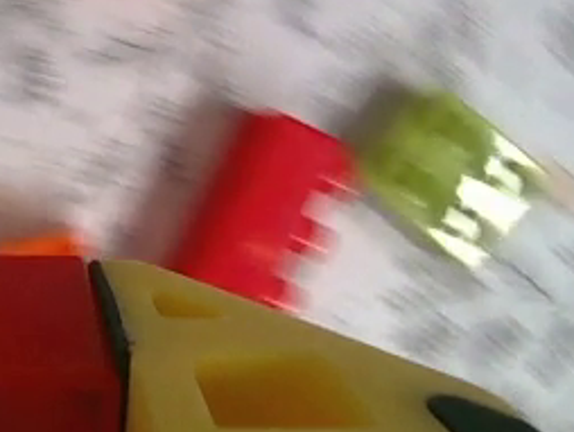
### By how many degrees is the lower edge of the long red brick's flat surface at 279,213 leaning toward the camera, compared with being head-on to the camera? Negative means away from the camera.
-6

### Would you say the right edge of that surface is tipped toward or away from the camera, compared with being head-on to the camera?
Away.

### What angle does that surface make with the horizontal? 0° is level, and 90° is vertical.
0°.

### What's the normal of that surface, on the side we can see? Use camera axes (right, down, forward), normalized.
x=0.29, y=0.10, z=-0.95

